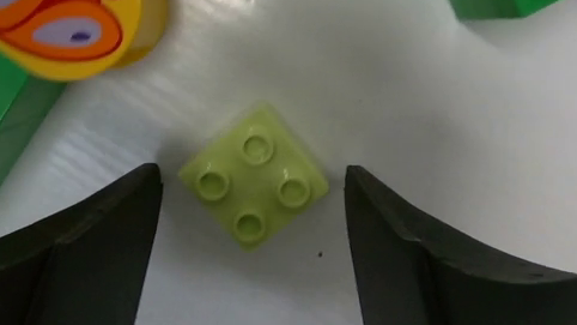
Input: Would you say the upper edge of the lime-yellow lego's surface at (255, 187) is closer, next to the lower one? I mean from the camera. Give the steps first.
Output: Normal (right, down, forward): (0.03, 0.20, -0.98)
Result: Yes.
